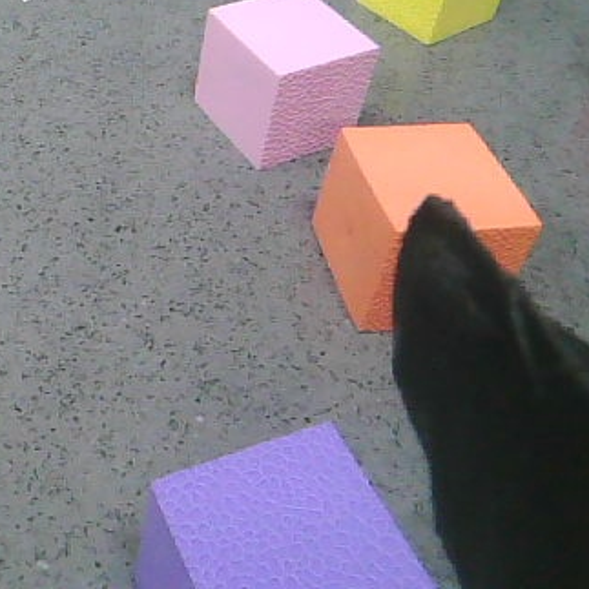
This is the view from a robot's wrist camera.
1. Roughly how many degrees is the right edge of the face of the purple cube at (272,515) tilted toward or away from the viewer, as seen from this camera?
away by 12°
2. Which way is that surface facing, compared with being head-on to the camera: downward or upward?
up
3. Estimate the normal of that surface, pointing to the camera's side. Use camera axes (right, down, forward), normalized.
(0.19, -0.65, -0.74)
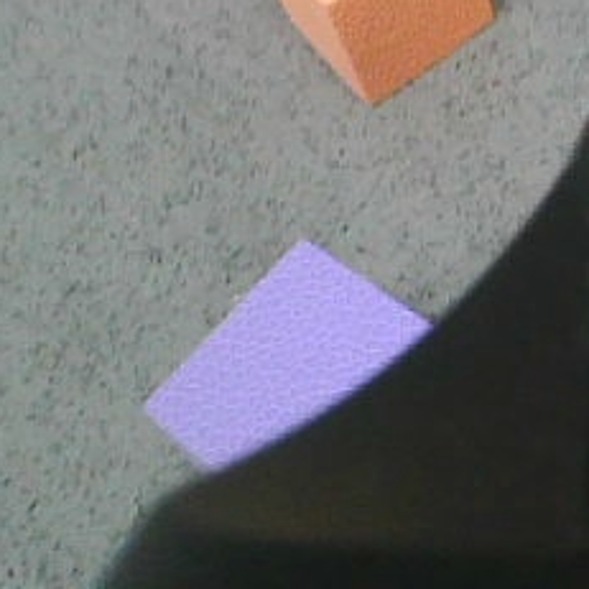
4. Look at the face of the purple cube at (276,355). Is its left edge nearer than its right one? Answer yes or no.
no
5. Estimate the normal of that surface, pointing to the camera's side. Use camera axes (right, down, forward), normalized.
(-0.34, -0.47, -0.82)
